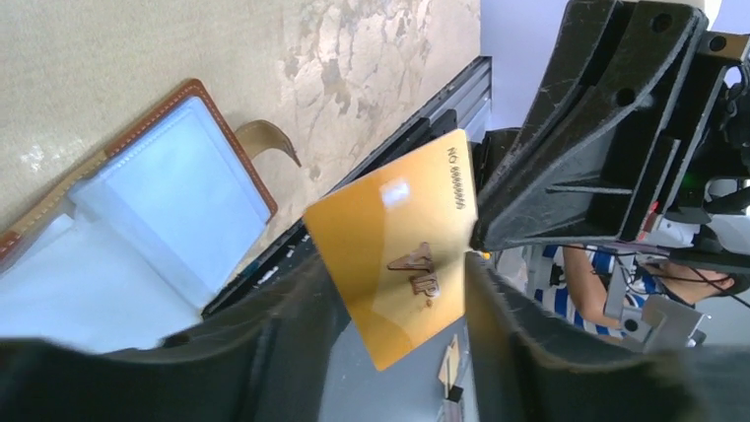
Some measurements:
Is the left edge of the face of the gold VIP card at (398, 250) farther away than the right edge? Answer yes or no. no
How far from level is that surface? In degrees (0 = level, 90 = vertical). 38 degrees
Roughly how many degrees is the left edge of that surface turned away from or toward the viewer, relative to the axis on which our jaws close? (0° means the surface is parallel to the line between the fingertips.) 29 degrees toward the viewer
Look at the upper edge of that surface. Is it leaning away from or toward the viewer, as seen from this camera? toward the viewer
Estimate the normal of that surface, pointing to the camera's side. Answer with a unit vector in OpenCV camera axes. (0.41, 0.47, -0.78)
